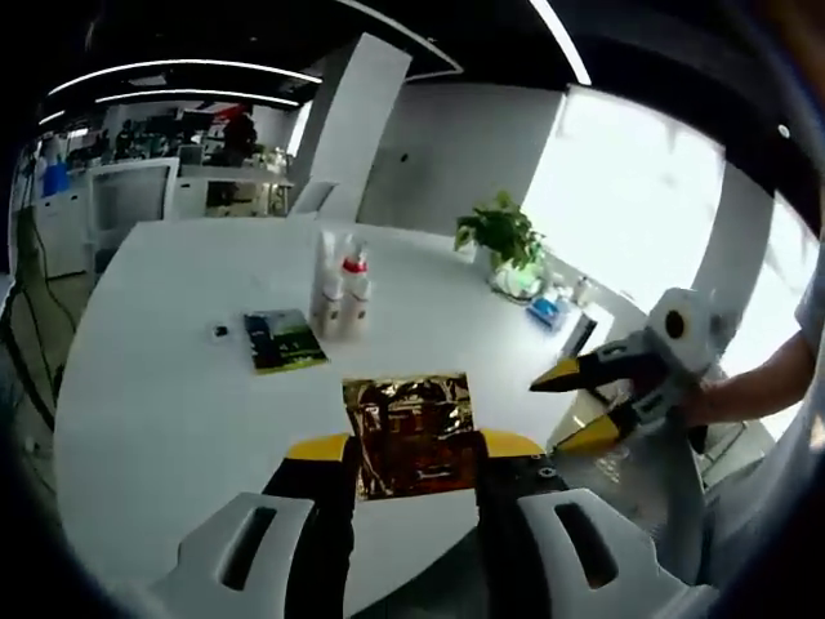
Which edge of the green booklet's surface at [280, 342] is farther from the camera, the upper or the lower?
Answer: Upper
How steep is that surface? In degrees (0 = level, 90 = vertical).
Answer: 1 degree
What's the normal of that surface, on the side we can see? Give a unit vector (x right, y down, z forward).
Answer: (0.31, -0.84, -0.45)
